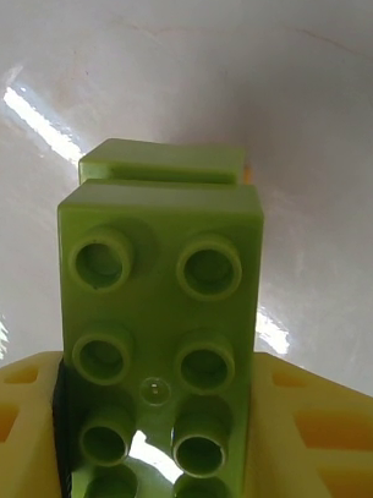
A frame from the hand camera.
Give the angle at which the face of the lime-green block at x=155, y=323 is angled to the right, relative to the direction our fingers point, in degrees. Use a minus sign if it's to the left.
-7
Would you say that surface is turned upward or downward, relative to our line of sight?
Downward.
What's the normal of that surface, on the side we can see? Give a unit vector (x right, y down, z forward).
(-0.05, 0.33, -0.94)
